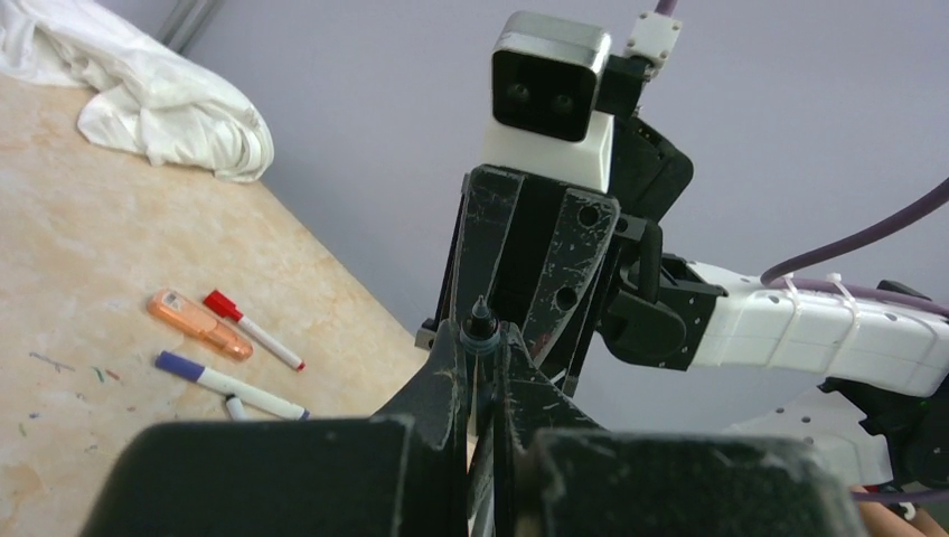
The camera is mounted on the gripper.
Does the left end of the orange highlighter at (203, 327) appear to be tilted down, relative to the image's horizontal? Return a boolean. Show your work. Ends: left (153, 296); right (250, 356)
Result: False
